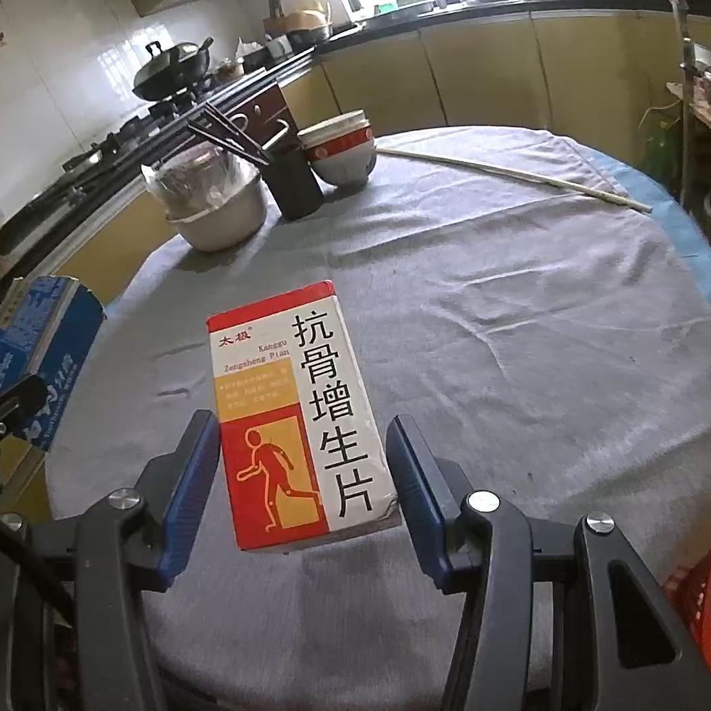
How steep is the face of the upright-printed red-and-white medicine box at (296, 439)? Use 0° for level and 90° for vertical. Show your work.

Normal (right, down, forward): x=-0.09, y=-0.55, z=-0.83
Up: x=-0.29, y=-0.64, z=-0.71
Result: 14°

